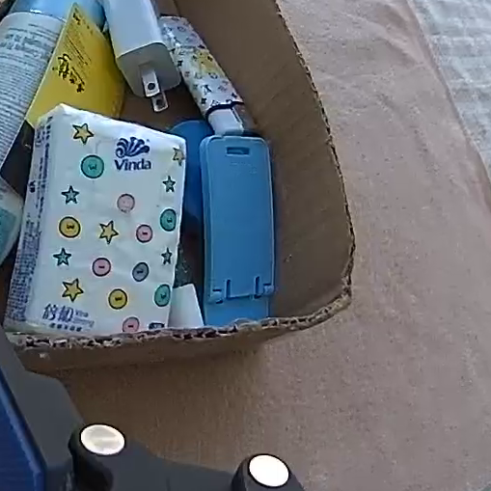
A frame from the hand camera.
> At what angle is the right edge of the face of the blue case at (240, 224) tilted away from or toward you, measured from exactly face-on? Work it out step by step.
Normal (right, down, forward): x=0.63, y=-0.02, z=-0.77
Result: Away by 39°.
